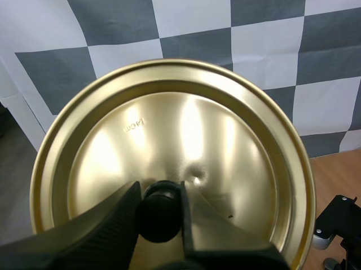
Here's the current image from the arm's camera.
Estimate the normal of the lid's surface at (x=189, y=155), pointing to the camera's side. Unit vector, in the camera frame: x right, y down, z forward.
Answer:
[-0.07, -0.05, -1.00]
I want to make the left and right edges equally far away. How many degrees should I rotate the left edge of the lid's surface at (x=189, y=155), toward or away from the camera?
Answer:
turn it toward the camera by 2°
